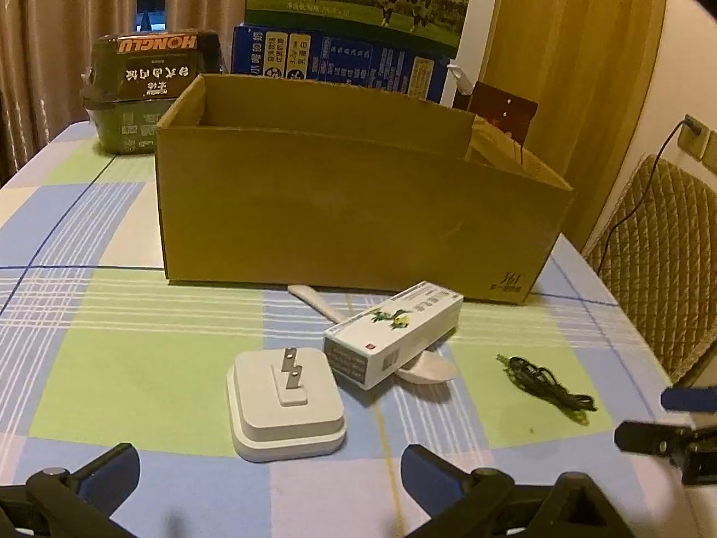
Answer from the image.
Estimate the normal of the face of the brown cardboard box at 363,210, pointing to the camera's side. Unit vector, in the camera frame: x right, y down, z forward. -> x=0.19, y=0.61, z=-0.77
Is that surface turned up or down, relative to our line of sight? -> Down
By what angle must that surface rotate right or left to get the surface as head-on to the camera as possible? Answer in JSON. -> {"turn": "left", "degrees": 14}
